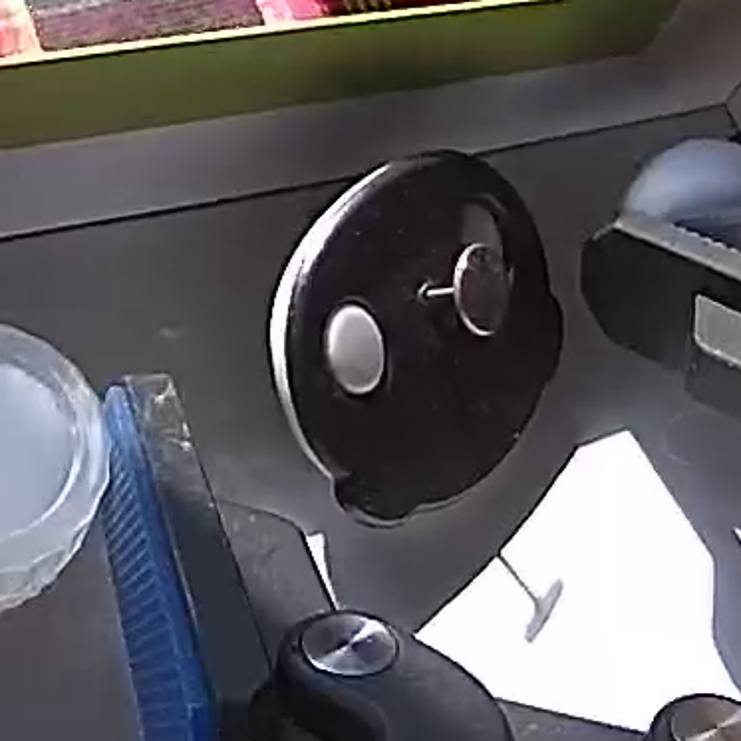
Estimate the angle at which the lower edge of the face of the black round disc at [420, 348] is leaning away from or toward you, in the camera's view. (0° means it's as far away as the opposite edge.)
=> away by 2°
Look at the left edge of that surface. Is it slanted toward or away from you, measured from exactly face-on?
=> toward
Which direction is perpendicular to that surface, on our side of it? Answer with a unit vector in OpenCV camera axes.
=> (0.65, 0.04, -0.76)
